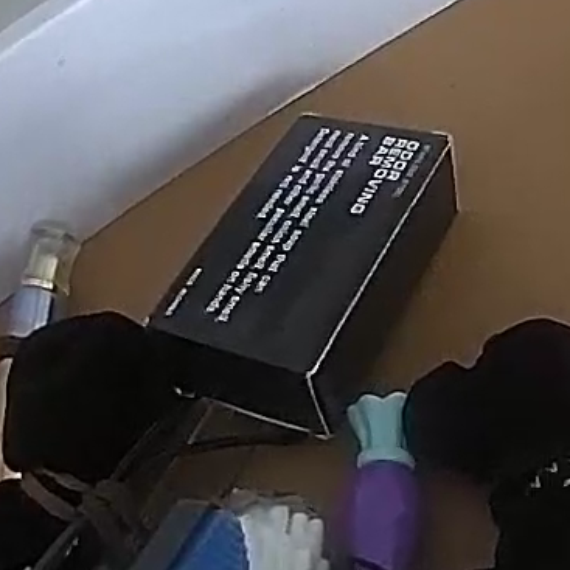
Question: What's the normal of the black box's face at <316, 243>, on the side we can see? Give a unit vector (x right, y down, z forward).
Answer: [-0.32, -0.55, -0.77]

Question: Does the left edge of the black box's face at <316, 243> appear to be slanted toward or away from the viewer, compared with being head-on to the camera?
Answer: away

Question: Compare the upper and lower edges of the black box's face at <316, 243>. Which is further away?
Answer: upper

